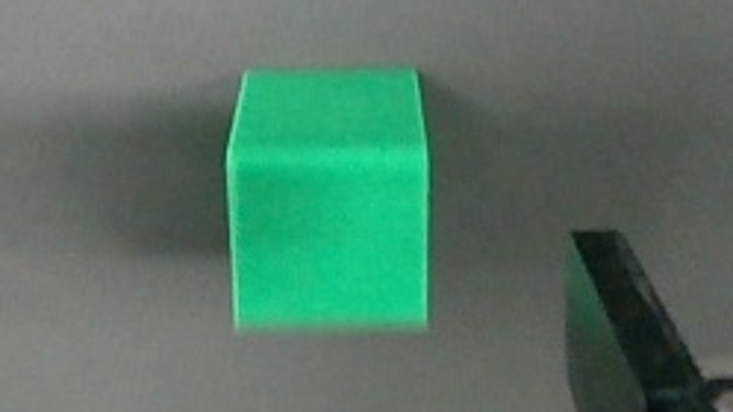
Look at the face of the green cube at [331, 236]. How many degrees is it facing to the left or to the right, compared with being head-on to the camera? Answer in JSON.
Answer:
{"direction": "left", "degrees": 1}
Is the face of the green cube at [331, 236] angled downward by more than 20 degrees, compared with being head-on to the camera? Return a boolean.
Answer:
True
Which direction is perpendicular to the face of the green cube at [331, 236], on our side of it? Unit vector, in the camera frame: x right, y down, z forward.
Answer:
x=0.01, y=0.49, z=-0.87
